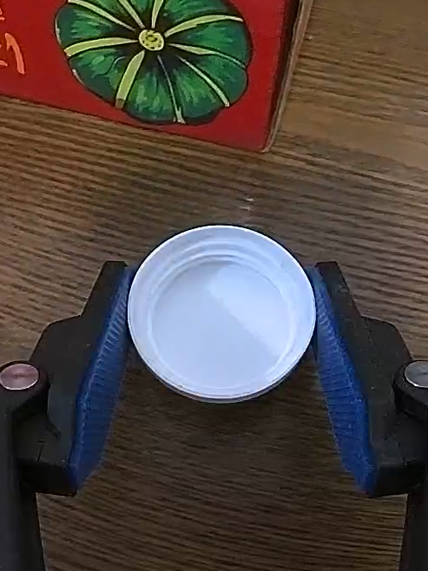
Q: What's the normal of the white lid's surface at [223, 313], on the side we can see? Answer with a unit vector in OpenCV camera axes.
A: [-0.04, -0.36, -0.93]
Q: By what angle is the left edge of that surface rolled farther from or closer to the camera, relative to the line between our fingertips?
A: 2° farther
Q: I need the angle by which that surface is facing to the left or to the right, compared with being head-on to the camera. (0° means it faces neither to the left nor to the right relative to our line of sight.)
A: 1° left
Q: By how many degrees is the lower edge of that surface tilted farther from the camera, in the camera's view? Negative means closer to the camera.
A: -18
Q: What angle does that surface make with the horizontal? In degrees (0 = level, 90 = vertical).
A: 6°
